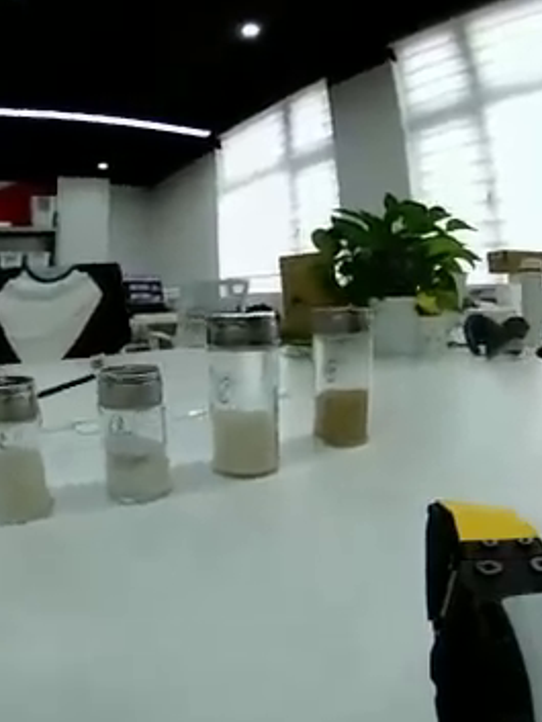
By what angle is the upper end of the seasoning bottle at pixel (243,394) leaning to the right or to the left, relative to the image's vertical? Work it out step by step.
Ends: upper (236,312); lower (248,476)
Result: left by 4°
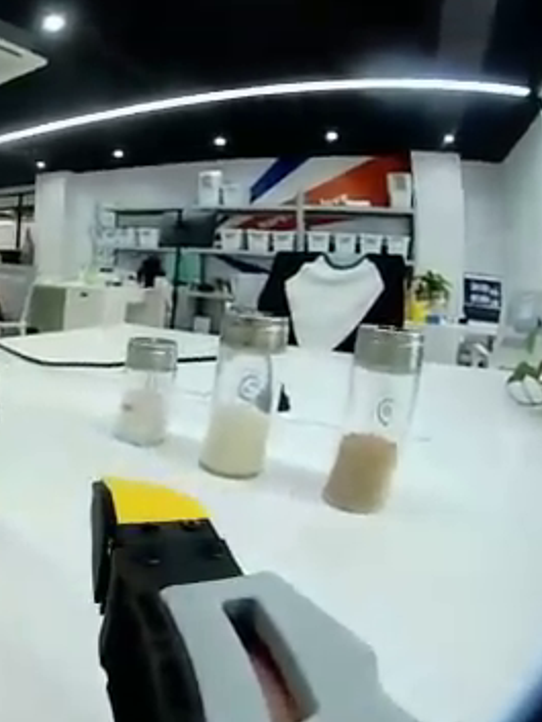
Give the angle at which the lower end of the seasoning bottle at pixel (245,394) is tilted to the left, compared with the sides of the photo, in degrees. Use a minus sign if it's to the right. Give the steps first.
Ends: lower (231,477); upper (254,311)
Result: 8
